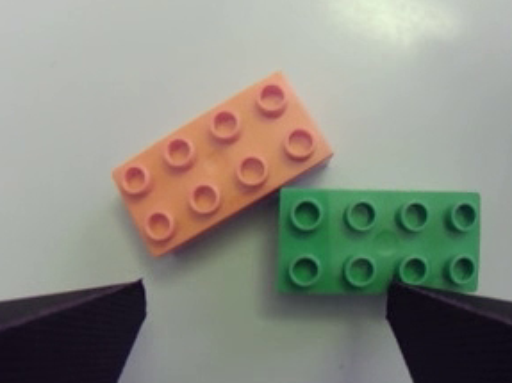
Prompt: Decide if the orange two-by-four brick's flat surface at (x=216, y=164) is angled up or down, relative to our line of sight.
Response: Up

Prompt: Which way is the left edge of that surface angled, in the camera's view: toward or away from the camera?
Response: Away from the camera

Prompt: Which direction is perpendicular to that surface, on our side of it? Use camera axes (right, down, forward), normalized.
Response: [-0.09, -0.09, -0.99]

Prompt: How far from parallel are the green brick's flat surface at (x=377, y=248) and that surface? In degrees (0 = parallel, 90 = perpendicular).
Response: 2°

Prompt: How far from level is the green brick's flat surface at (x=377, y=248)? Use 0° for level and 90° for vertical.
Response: 1°

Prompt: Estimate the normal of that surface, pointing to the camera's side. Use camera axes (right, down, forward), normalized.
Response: [-0.09, -0.06, -0.99]

